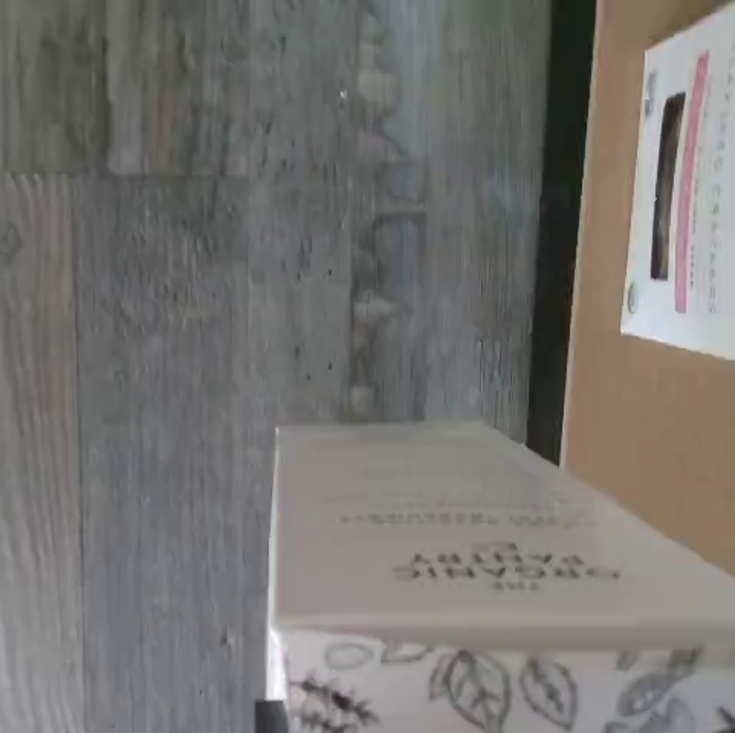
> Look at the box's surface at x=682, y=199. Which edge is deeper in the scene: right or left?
left
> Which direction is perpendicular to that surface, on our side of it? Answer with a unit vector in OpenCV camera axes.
[-0.99, -0.02, -0.10]
